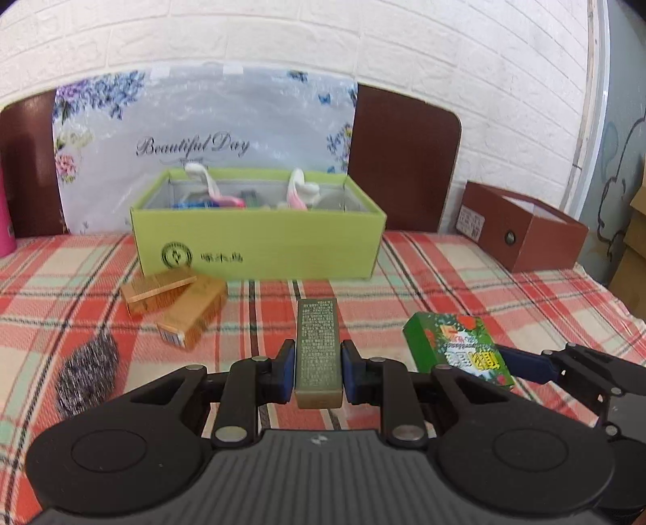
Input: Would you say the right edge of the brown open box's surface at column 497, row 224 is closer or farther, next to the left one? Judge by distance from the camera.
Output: closer
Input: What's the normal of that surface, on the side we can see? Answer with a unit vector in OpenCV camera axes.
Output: x=-0.95, y=0.03, z=-0.31
